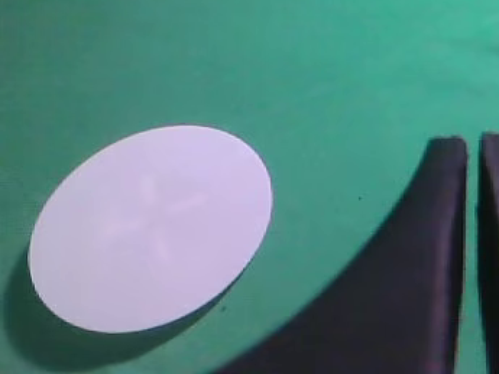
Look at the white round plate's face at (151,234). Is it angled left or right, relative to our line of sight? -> left
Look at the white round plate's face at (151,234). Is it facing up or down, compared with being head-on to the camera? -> up
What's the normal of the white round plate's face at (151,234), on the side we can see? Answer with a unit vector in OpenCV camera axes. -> [-0.24, -0.55, -0.80]
